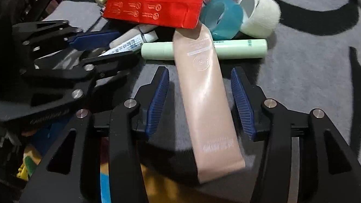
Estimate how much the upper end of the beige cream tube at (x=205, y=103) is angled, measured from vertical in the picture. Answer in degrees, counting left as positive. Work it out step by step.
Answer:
Ends: upper (x=189, y=24); lower (x=222, y=178)
Result: 12
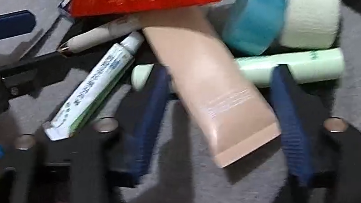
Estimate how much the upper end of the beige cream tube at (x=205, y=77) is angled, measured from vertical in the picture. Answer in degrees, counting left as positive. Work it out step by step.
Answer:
Ends: upper (x=157, y=2); lower (x=256, y=150)
Result: 34
